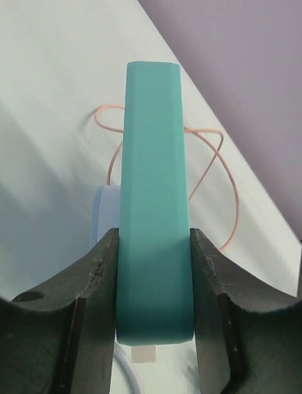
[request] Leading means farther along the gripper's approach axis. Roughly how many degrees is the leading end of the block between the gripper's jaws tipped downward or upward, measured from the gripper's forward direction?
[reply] up by 10 deg
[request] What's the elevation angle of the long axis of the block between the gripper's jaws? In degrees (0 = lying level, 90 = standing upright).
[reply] 3 deg
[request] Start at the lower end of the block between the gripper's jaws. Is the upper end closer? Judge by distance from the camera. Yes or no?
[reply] no
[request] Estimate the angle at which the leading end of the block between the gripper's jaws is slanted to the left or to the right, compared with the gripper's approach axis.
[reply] 0 deg
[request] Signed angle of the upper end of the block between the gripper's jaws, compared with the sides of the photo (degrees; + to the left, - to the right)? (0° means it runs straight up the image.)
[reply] 0
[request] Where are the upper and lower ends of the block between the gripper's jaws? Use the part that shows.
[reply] (154, 62) and (154, 345)
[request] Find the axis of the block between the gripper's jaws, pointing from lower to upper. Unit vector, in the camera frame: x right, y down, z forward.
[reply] [0.01, -0.88, 0.48]
